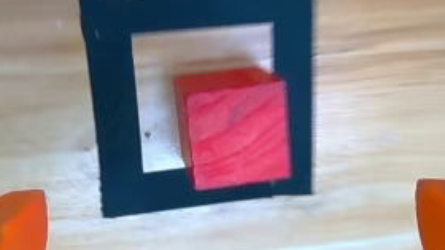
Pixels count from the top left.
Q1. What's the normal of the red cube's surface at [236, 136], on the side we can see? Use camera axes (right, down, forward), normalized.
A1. x=0.19, y=0.27, z=-0.94

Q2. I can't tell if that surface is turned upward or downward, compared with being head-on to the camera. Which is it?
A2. down

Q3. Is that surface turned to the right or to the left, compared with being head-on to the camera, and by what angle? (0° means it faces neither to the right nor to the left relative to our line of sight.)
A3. 13 deg right

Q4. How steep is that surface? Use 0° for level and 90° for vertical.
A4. 2 deg

